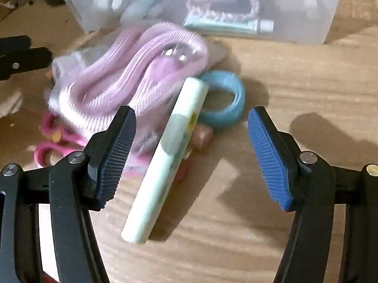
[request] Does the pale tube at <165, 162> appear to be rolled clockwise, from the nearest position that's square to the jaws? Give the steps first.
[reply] Ends: upper <198, 78>; lower <132, 244>
Axis, lower to upper (right, down, forward): [0.34, -0.94, 0.08]
Fingers: [0.00, -0.59, 0.81]
Result: yes
